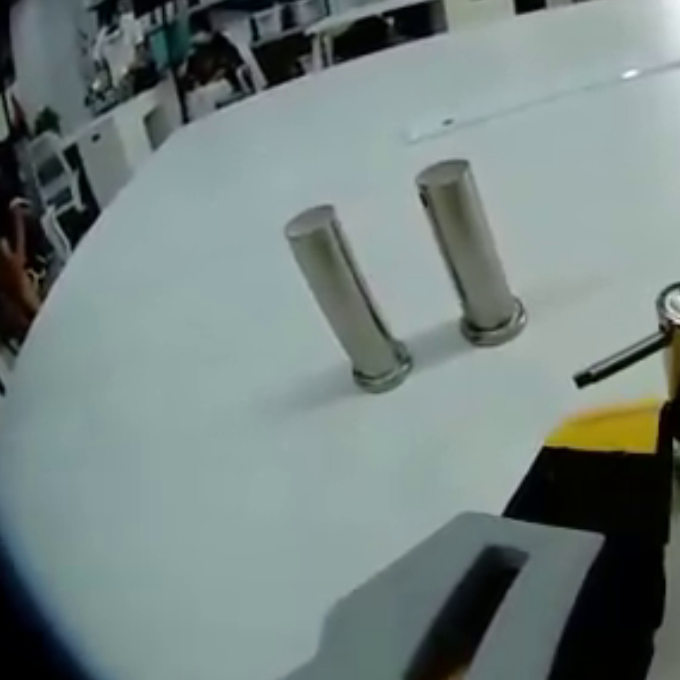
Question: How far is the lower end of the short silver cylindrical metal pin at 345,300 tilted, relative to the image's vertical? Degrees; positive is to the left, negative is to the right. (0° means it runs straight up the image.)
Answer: -27

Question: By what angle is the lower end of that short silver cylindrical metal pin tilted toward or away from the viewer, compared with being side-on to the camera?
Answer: 31 deg away

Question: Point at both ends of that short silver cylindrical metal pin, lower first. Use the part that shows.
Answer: 393,386 and 305,210

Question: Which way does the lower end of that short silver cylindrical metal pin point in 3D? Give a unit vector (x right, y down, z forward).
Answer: [0.43, 0.72, 0.54]

